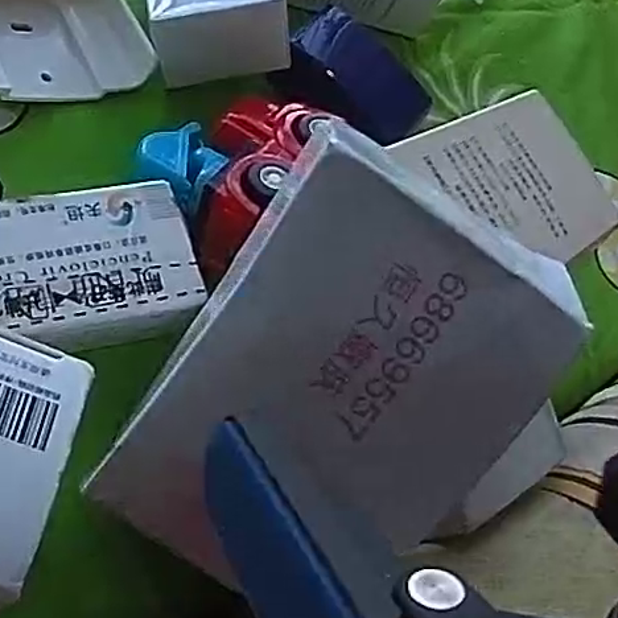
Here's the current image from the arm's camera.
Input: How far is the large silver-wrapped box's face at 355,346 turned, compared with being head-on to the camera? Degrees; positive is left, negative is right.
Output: 0
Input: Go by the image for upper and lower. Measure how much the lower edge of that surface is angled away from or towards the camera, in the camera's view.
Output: away by 17°
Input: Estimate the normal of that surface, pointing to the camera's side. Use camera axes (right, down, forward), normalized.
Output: (-0.05, 0.24, -0.97)
